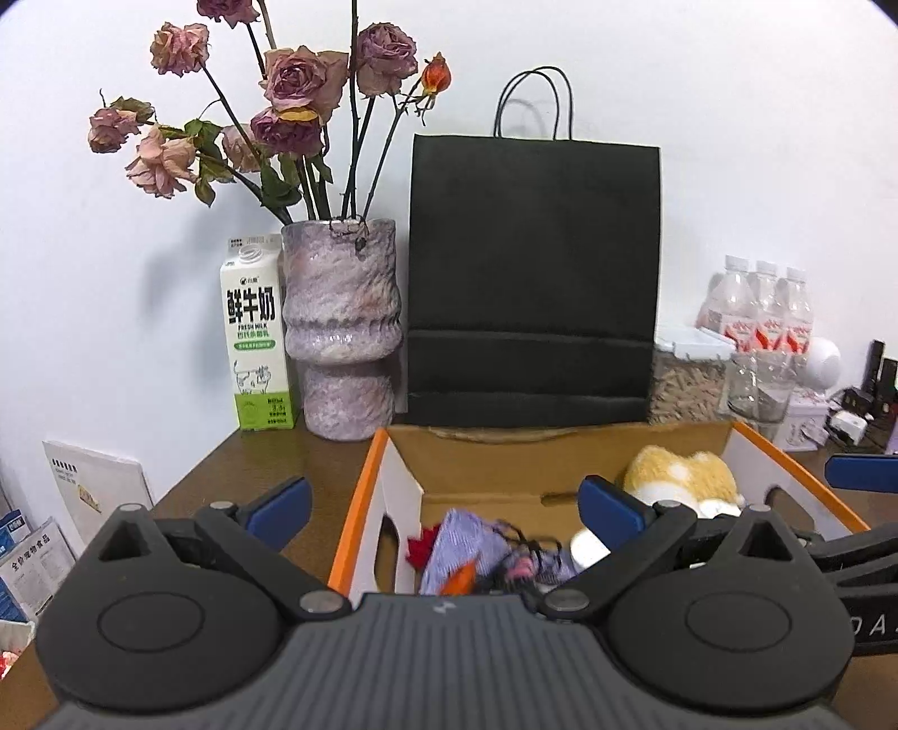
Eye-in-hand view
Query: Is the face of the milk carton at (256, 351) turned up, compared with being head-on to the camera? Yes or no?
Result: No
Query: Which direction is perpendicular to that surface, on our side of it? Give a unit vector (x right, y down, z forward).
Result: [0.18, 0.26, -0.95]
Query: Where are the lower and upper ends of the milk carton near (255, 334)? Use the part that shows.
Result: (270, 431) and (247, 236)
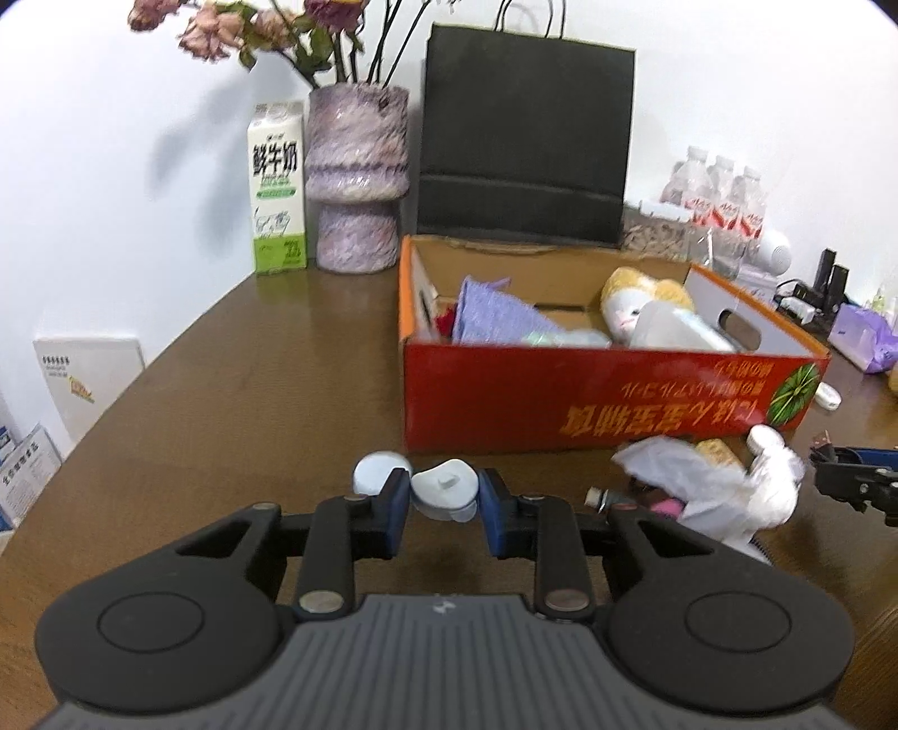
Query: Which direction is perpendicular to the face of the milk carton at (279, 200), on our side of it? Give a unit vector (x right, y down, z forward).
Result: [0.25, 0.47, -0.85]
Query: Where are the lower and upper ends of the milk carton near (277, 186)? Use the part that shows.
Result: (282, 271) and (278, 103)
